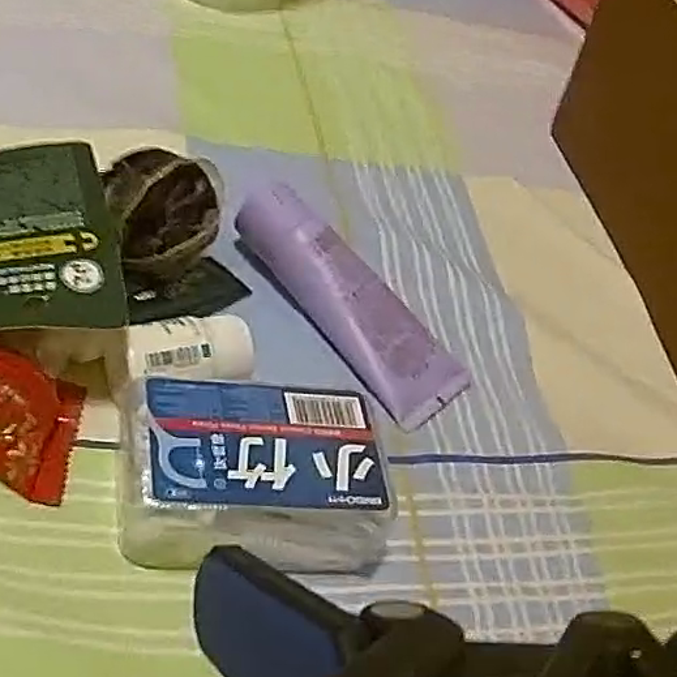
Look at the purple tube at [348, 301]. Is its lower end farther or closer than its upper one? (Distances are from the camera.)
Closer

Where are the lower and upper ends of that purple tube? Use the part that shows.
[440, 412] and [252, 193]

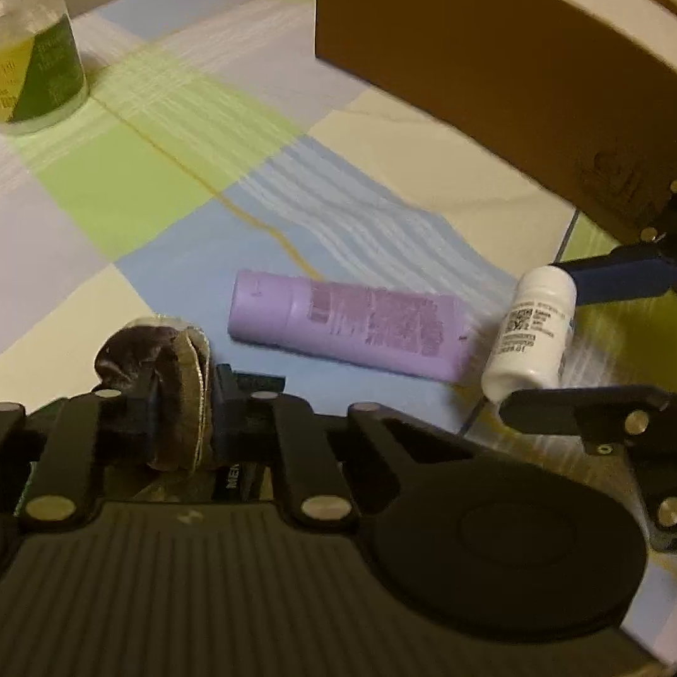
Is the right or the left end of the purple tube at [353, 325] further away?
Right

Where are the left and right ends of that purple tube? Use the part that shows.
[231, 301] and [474, 346]

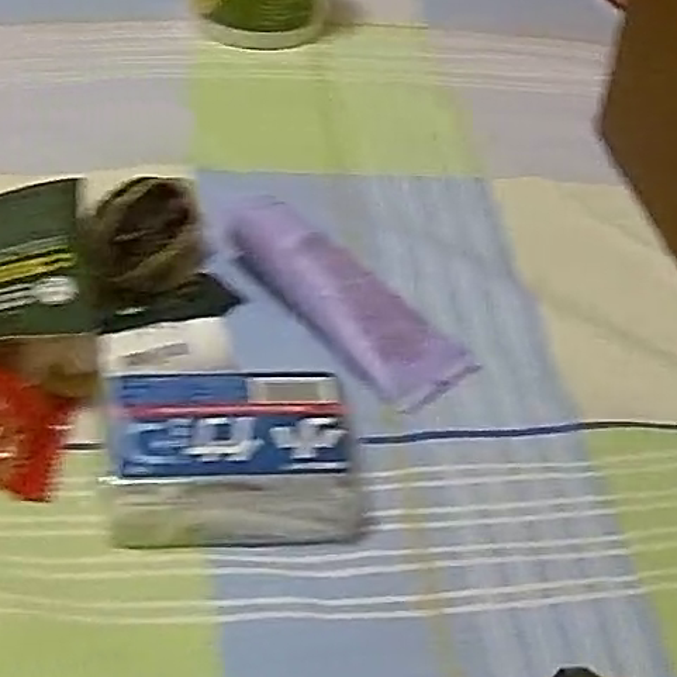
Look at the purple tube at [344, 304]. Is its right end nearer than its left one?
Yes

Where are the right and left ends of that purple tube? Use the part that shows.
[449, 399] and [237, 211]

